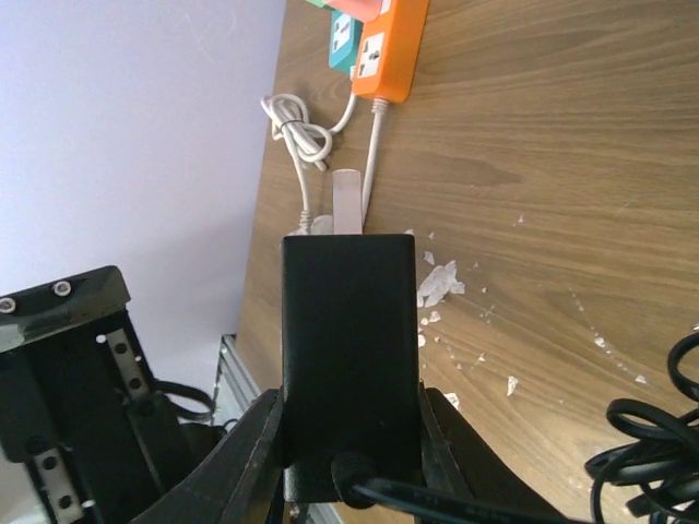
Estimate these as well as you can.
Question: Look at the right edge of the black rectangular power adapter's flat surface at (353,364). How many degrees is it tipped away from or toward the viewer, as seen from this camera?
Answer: Away by 4°.

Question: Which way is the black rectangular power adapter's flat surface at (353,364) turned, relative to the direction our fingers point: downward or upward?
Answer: Up.

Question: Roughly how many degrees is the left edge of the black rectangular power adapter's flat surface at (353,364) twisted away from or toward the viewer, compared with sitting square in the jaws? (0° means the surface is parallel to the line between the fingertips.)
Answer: Toward by 4°.

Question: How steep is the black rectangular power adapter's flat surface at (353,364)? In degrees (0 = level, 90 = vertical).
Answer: 63°.

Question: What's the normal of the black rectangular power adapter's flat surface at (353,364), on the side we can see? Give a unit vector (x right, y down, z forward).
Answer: x=0.05, y=-0.17, z=-0.98

